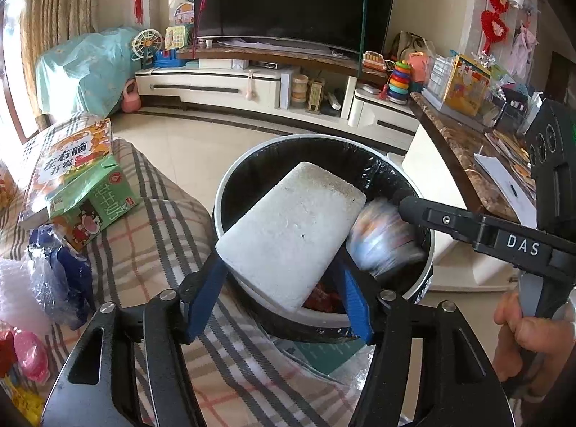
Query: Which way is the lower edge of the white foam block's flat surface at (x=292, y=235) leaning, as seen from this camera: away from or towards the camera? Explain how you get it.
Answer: Normal (right, down, forward): x=0.07, y=-0.57, z=-0.82
Result: towards the camera
